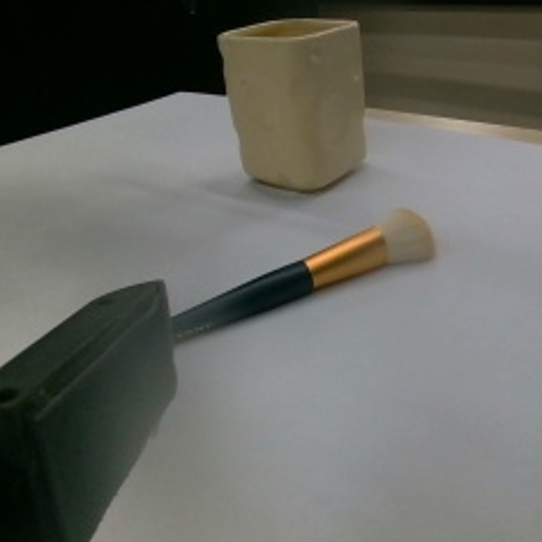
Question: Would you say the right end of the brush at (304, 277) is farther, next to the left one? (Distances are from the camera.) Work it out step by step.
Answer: Ends: right (429, 227); left (171, 330)
Axis, left to right (right, down, forward): (0.92, -0.36, 0.18)
Result: Yes.

